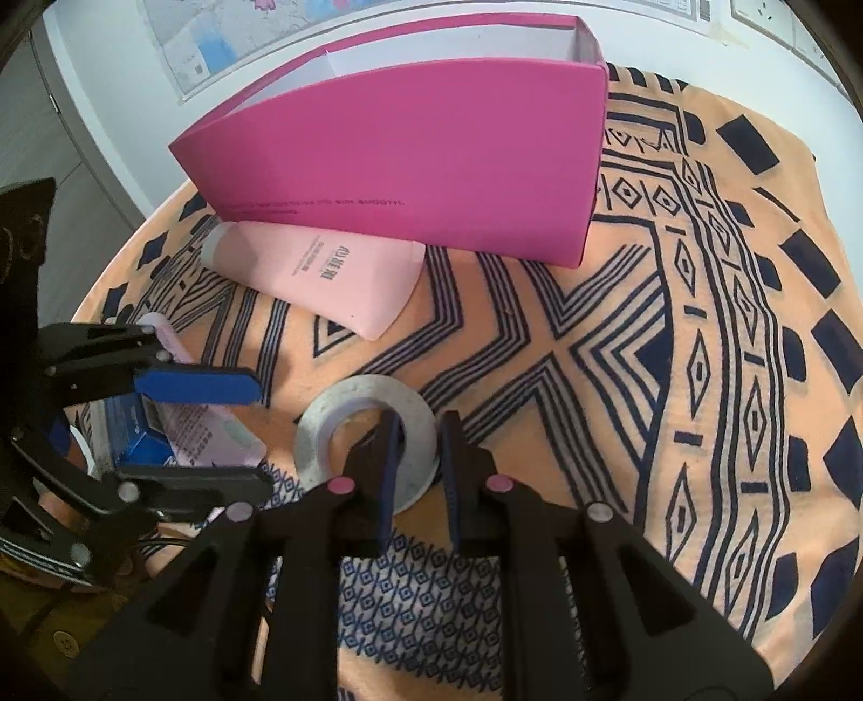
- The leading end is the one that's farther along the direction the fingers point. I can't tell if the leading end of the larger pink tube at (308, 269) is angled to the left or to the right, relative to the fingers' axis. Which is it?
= left
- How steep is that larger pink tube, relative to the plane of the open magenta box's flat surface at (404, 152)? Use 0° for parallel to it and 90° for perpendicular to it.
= 3°
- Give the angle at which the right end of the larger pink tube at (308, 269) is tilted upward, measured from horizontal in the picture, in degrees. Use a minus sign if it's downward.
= -16
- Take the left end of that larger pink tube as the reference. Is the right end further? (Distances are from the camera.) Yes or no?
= no
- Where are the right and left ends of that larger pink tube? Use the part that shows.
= (414, 300) and (203, 241)
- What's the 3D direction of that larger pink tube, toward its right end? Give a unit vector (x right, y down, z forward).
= x=0.92, y=0.32, z=-0.23
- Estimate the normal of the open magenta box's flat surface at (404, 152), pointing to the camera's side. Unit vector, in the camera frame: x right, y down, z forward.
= x=-0.34, y=0.86, z=-0.38
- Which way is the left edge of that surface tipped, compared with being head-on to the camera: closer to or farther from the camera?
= farther
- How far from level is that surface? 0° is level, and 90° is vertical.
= 87°
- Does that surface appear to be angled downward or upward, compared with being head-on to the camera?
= down
